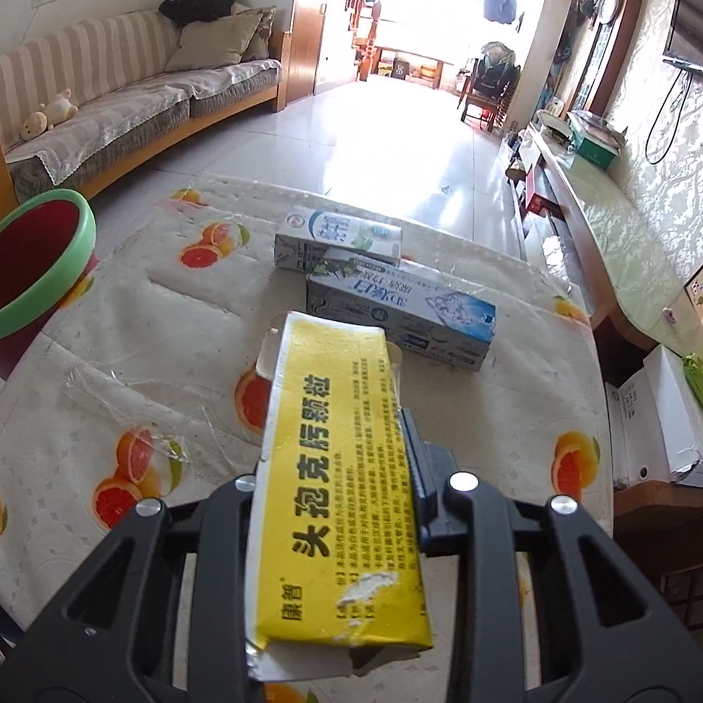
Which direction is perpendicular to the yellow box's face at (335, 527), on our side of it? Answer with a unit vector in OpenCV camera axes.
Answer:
[0.21, -0.77, -0.61]
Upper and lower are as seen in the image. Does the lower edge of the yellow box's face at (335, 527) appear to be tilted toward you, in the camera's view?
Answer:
yes
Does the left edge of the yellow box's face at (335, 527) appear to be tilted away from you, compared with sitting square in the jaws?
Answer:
no
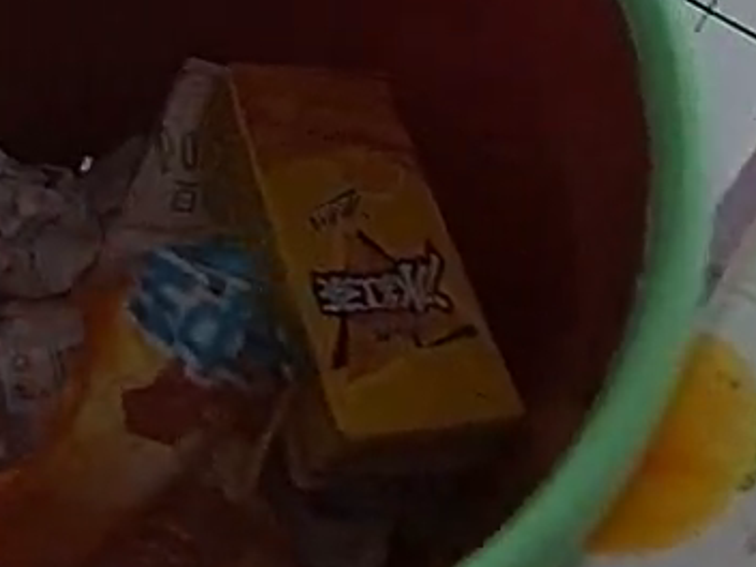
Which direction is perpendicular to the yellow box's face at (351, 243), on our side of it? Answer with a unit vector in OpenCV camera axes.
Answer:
[0.29, -0.51, -0.81]
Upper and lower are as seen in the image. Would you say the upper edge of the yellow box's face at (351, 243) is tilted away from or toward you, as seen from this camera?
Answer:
away
